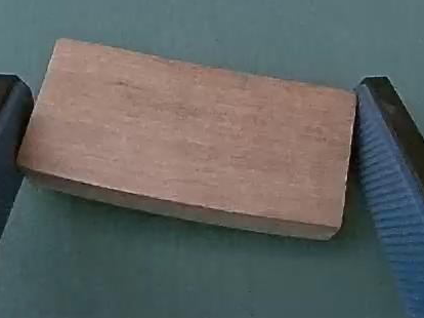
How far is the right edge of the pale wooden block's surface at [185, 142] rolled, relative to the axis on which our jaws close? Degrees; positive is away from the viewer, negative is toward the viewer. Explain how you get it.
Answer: Normal (right, down, forward): [0.05, -0.27, -0.96]
Line between the fingertips: [1.00, -0.01, 0.04]
Result: 1
